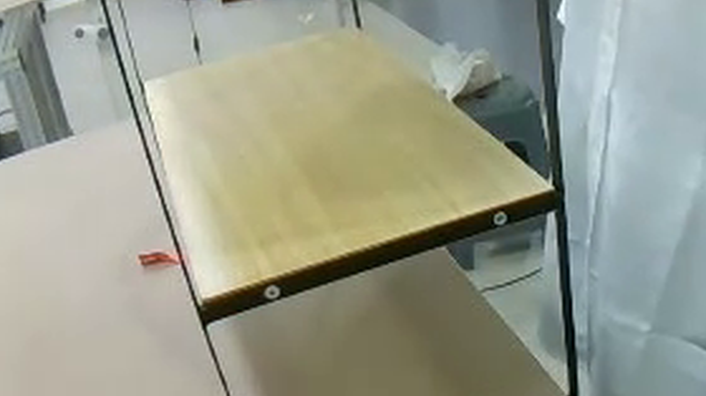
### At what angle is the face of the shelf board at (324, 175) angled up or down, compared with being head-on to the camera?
Up by 65 degrees

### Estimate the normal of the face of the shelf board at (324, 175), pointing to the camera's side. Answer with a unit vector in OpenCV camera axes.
x=-0.19, y=-0.87, z=-0.45

